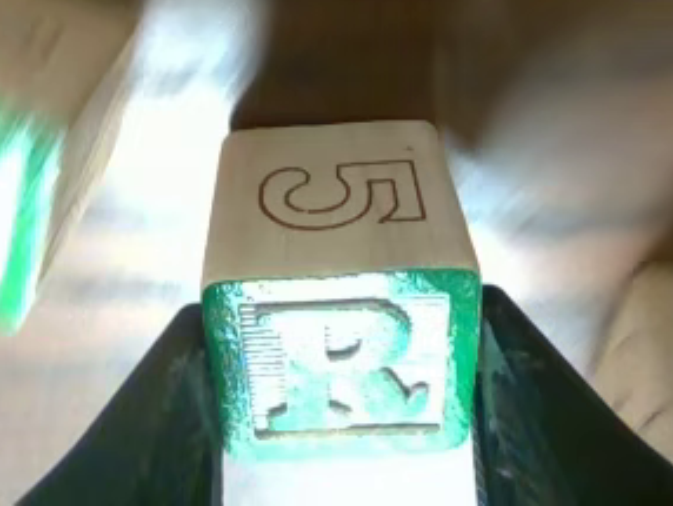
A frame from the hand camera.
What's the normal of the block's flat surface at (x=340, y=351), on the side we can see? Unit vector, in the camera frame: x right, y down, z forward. [0.00, 0.56, -0.83]
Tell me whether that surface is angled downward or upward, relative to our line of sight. downward
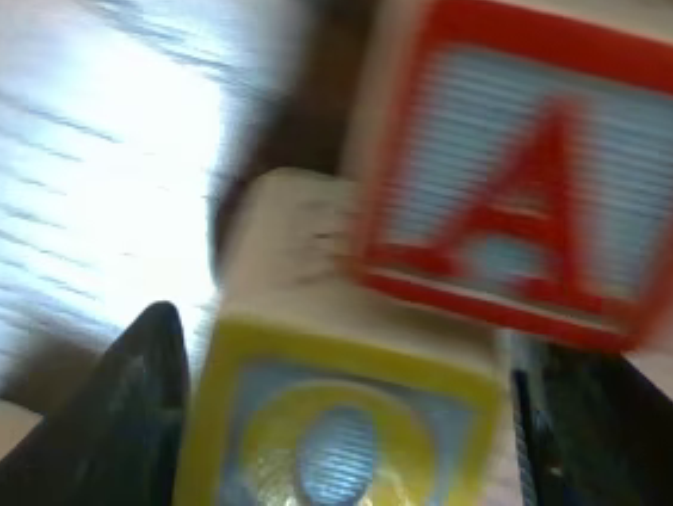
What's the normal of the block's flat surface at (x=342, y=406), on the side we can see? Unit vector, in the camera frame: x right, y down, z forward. [-0.06, 0.48, -0.88]
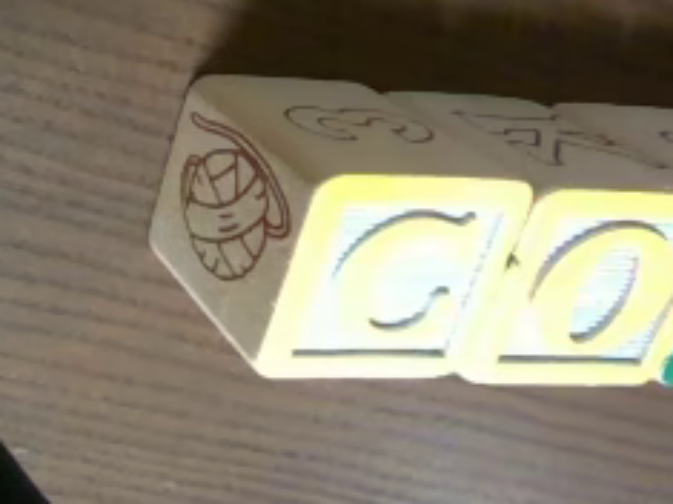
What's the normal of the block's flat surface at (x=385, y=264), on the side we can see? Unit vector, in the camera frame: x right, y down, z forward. [0.55, 0.50, -0.67]
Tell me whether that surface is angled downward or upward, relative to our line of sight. downward
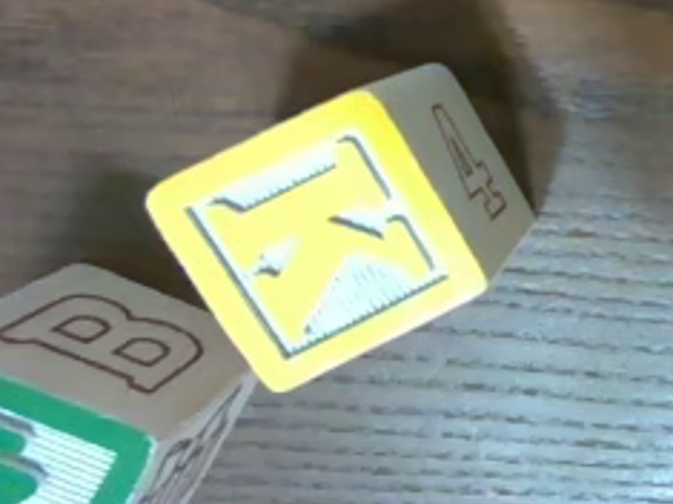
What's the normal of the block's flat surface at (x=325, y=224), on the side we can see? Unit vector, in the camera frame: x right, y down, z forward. [-0.35, 0.29, -0.89]
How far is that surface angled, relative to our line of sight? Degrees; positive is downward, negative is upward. 16
